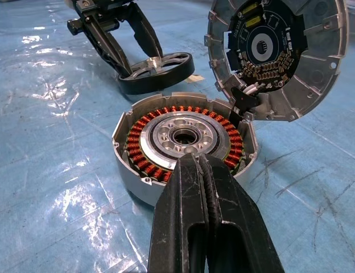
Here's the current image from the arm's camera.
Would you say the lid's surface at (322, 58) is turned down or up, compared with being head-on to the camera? Down.
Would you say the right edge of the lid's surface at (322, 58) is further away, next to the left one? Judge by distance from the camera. No.
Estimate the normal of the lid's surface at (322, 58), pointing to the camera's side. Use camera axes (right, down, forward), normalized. [-0.89, 0.31, -0.33]
